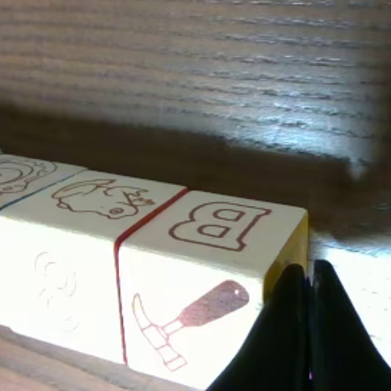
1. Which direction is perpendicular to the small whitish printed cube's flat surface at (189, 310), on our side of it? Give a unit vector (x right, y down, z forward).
x=-0.46, y=0.36, z=-0.81
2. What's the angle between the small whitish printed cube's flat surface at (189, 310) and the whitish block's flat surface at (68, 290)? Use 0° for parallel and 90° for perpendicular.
1°
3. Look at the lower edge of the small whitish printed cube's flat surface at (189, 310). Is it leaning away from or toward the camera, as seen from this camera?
away from the camera
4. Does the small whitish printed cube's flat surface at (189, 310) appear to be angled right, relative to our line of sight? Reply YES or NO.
NO
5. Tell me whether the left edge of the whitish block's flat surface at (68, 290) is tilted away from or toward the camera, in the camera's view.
away from the camera
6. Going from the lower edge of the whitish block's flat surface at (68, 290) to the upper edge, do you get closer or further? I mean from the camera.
closer
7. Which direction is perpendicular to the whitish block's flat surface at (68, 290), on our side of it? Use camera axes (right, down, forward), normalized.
x=-0.48, y=0.36, z=-0.80
